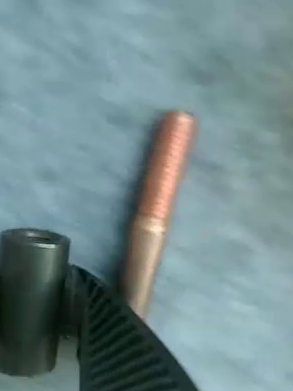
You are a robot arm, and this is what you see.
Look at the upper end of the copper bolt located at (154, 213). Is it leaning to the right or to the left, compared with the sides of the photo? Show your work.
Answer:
Ends: upper (179, 111); lower (129, 314)
Result: right
